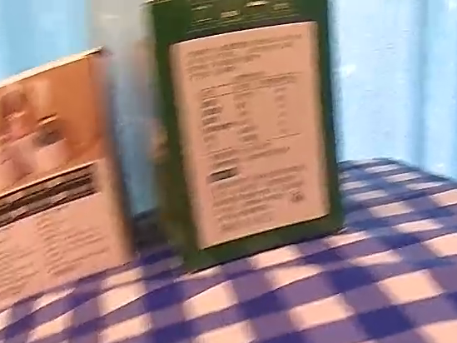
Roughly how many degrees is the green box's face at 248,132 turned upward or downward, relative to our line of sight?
5° down.
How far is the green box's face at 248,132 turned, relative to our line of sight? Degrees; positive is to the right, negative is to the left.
14
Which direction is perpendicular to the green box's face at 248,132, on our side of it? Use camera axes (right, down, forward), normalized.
[0.21, 0.14, -0.97]
